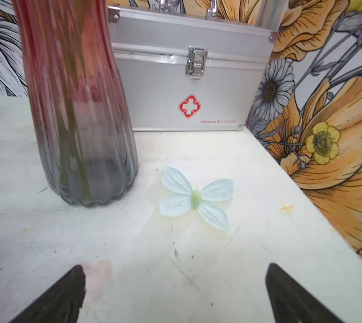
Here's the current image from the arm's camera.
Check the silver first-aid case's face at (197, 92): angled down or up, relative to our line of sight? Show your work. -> Normal (right, down, forward): x=0.26, y=0.62, z=-0.74
Result: down
